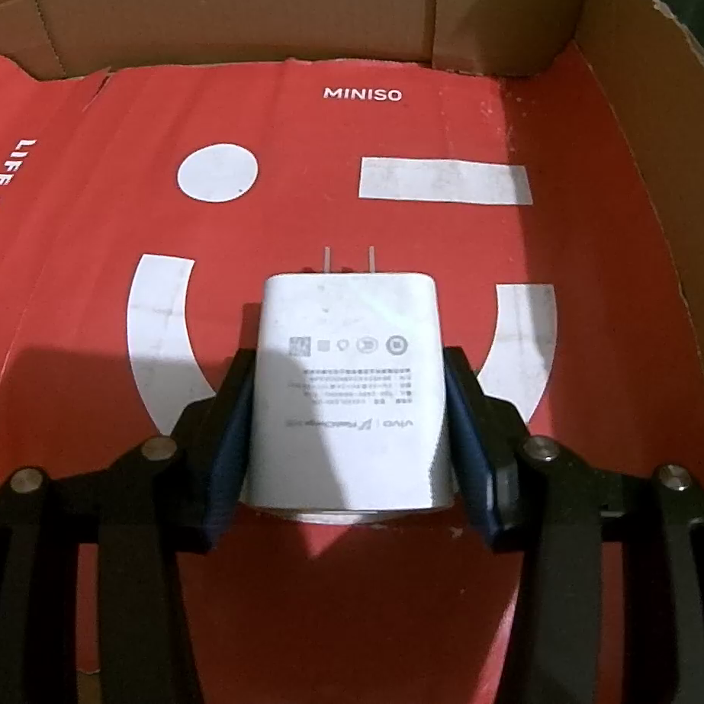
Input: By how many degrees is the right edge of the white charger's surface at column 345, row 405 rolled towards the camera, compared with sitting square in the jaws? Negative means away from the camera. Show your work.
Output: Normal (right, down, forward): x=-0.03, y=-0.46, z=-0.89
Line between the fingertips: x=1.00, y=0.00, z=0.01
Result: 2
